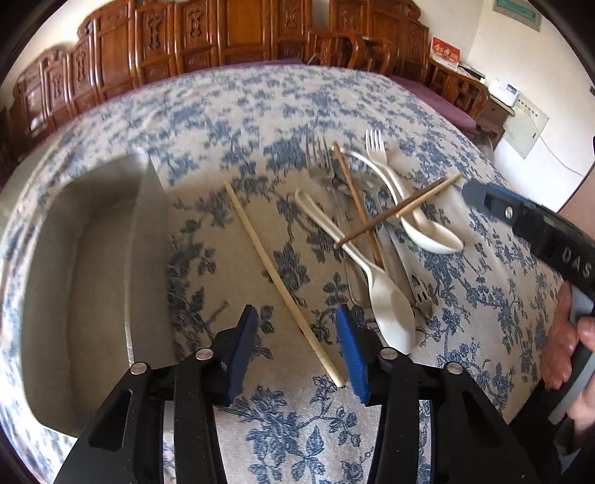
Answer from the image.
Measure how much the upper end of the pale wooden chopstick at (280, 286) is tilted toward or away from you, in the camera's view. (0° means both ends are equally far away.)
Away by 26°.

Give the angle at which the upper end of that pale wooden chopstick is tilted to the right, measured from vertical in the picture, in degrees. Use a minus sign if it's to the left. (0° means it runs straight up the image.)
-30

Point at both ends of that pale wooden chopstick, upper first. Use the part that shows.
(224, 181) and (341, 387)

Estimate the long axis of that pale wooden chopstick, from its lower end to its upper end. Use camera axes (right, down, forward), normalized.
(-0.49, -0.74, 0.45)

